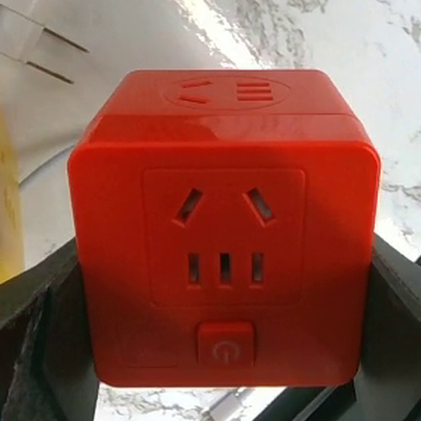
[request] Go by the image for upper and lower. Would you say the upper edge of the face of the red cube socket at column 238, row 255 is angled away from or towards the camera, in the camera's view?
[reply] Towards.
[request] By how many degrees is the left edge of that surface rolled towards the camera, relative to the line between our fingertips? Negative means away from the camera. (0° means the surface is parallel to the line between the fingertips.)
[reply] 1
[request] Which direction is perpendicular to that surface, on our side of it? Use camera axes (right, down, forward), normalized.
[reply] x=-0.03, y=0.41, z=-0.91
